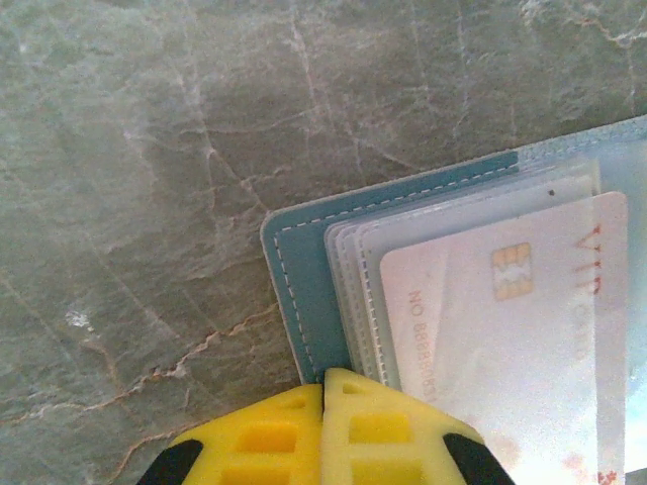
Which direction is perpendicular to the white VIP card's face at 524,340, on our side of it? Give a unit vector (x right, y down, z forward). x=0.18, y=0.25, z=-0.95
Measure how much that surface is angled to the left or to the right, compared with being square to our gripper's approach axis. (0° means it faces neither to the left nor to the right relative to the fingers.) right by 11°
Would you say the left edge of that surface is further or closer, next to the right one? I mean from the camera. closer
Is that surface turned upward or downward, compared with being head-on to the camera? down
